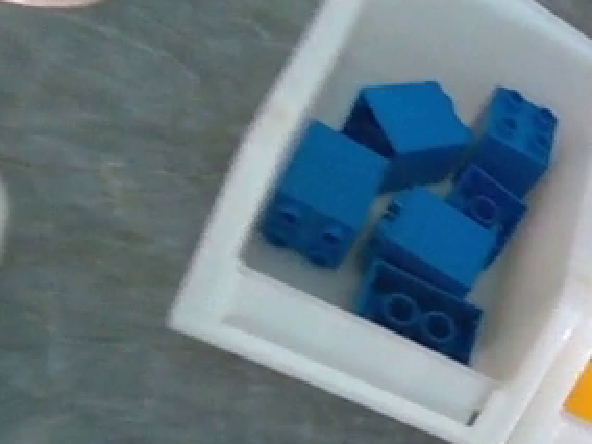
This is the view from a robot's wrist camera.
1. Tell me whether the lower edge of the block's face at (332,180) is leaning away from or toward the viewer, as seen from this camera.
Toward.
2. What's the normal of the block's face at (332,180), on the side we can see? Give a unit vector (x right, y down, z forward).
(0.23, -0.51, -0.83)
